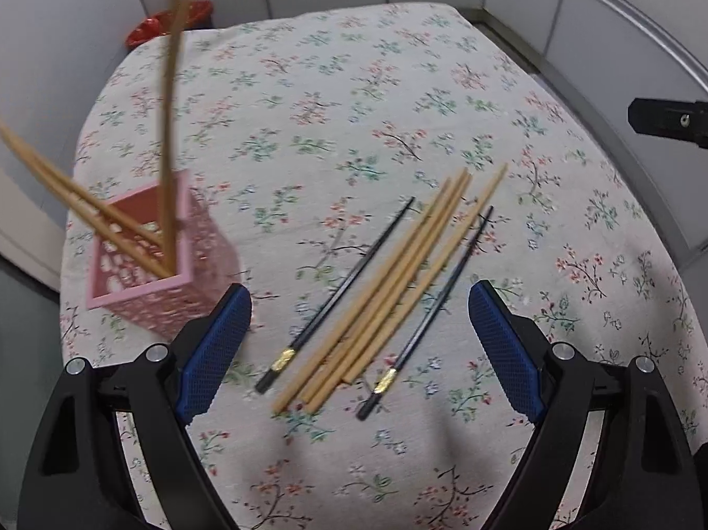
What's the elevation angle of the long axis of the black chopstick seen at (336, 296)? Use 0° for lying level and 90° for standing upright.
1 deg.
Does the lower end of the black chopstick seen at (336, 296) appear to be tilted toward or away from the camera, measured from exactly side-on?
Toward.
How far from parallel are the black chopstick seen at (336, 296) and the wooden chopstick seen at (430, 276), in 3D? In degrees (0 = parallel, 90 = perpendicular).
3 deg.
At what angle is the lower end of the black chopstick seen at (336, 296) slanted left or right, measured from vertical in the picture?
Left by 39 deg.
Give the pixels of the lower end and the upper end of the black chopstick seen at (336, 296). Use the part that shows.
(256, 391) and (414, 197)
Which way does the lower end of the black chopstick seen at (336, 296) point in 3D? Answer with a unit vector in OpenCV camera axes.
x=-0.60, y=0.75, z=-0.28
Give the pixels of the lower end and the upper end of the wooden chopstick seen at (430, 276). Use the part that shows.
(344, 381) and (505, 163)
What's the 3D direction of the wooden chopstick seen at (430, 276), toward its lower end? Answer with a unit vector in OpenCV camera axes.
x=-0.64, y=0.72, z=-0.27
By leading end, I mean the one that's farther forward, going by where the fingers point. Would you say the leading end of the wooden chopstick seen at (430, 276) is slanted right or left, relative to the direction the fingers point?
Right.
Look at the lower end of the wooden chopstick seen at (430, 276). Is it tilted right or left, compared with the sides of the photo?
Left.
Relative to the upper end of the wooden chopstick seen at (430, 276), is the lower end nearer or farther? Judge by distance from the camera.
Nearer.
